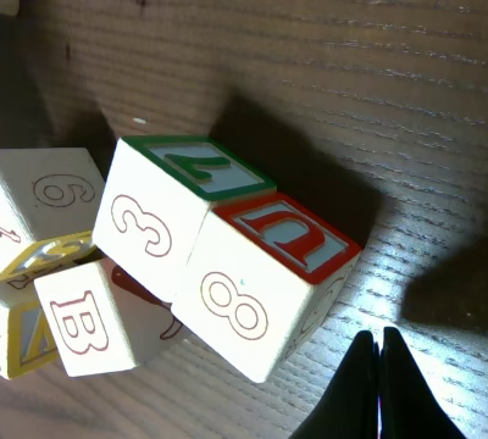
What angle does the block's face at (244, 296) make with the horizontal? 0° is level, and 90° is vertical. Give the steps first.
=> Normal (right, down, forward): (-0.60, 0.17, -0.78)
Up: (-0.62, 0.19, -0.76)
Result: 2 degrees
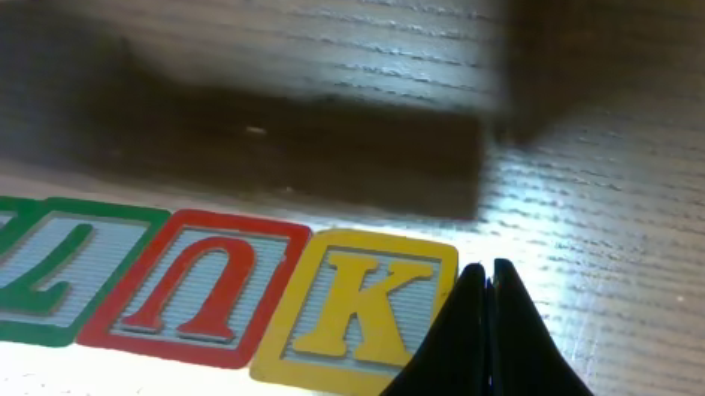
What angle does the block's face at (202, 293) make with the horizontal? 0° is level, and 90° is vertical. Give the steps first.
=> Normal (right, down, forward): (-0.17, -0.67, -0.72)
Up: (-0.36, 0.47, -0.81)
Result: 71 degrees
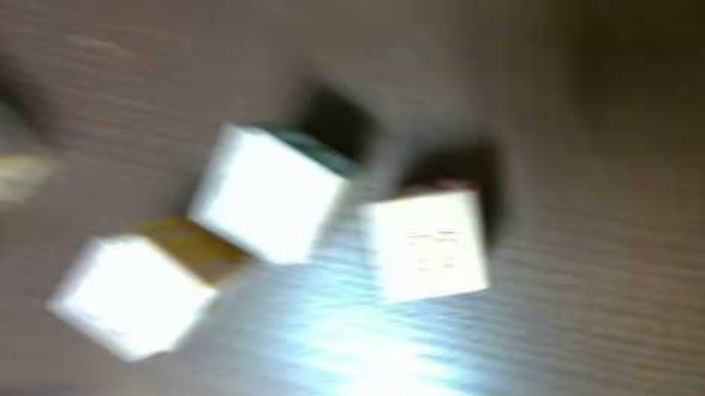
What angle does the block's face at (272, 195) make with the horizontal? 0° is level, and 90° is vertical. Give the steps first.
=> Normal (right, down, forward): (-0.28, 0.13, -0.95)
Up: (-0.27, 0.15, -0.95)
Result: 1 degree
